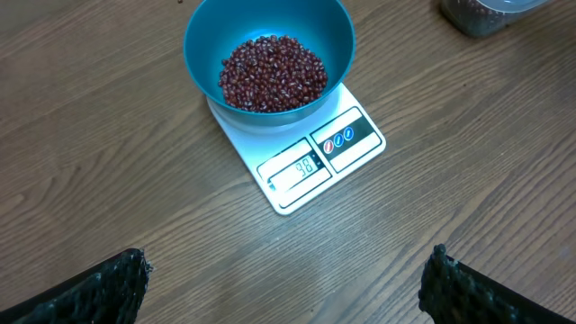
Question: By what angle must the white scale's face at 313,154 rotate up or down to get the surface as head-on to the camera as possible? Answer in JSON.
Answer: {"turn": "down", "degrees": 15}

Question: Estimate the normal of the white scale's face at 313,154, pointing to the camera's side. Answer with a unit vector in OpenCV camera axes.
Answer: x=0.03, y=-0.23, z=-0.97

